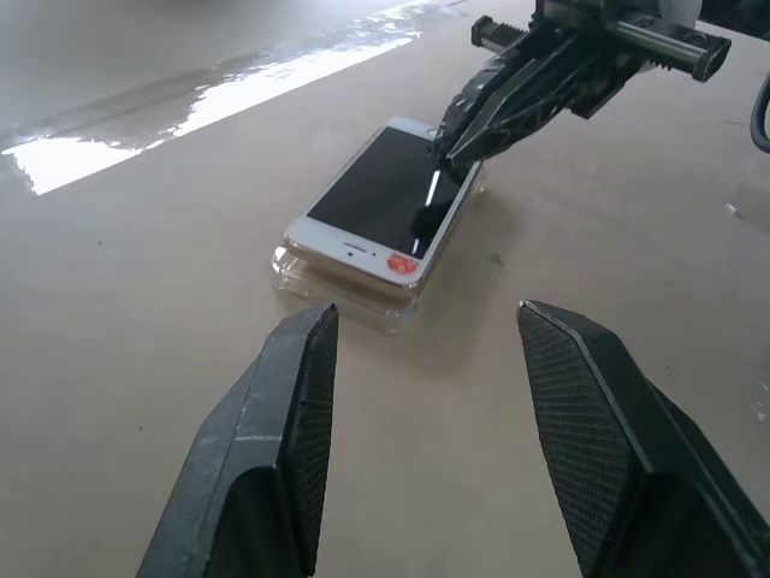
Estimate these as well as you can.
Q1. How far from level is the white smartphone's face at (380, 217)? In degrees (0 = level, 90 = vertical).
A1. 2°.

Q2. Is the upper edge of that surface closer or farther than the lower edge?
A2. Farther.

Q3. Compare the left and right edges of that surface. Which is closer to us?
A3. Left.

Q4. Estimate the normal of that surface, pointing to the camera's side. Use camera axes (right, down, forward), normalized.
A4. (0.13, -0.65, -0.75)

